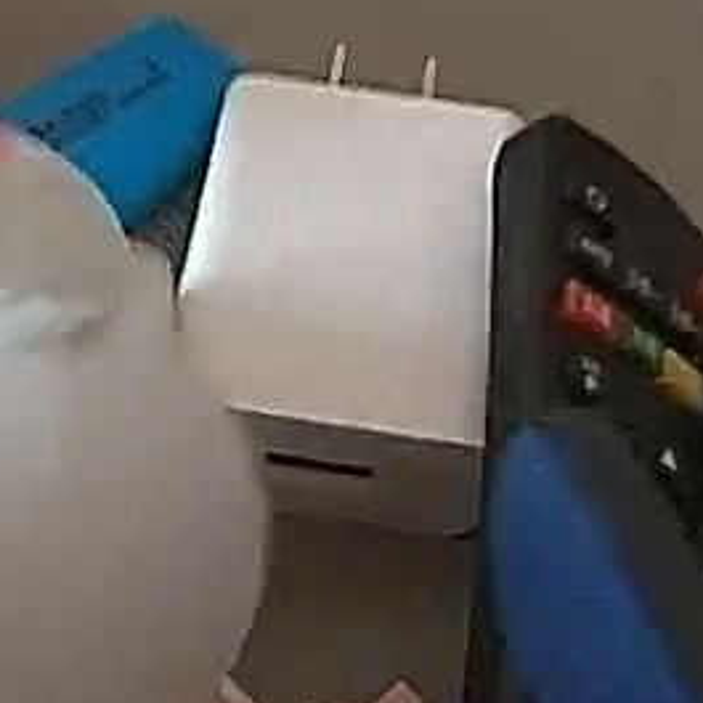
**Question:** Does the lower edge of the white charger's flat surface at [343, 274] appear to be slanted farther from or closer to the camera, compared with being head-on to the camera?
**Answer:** closer

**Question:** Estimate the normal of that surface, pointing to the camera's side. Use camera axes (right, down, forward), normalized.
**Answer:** x=0.07, y=-0.52, z=-0.85

